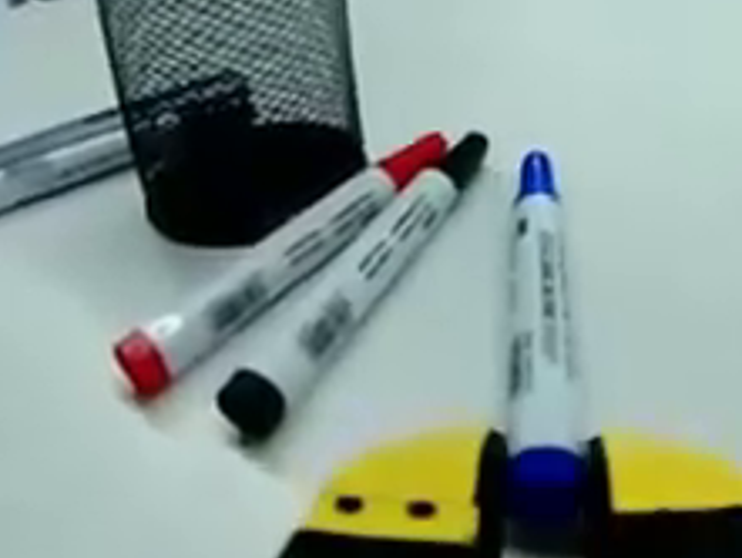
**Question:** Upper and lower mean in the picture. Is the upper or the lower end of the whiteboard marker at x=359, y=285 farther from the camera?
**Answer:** Upper

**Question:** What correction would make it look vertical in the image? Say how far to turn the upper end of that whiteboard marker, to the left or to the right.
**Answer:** Turn it 38° left

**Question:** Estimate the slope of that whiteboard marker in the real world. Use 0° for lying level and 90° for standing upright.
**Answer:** 1°

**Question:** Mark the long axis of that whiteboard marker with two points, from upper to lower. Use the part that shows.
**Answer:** x=480, y=134 and x=242, y=434

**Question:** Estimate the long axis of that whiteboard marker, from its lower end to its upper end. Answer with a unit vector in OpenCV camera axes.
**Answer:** x=0.47, y=-0.60, z=0.65

